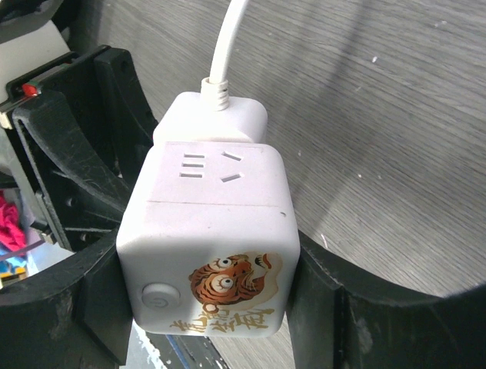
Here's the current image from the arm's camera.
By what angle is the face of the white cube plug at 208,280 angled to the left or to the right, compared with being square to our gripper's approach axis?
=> 1 deg left.
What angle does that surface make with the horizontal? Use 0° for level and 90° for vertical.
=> 50 deg.
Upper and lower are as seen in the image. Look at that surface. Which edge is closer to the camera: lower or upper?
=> Upper.
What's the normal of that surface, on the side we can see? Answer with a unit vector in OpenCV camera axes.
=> [0.05, 0.51, -0.86]
